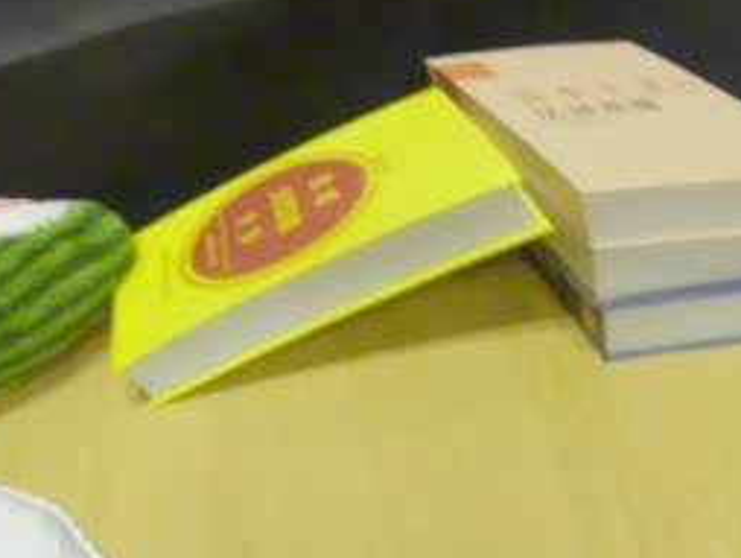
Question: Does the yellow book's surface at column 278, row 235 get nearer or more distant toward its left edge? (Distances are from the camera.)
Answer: More distant

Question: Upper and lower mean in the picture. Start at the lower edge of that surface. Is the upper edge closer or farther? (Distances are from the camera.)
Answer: Farther

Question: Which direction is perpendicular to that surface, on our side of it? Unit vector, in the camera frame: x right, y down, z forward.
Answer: (-0.48, -0.70, -0.53)

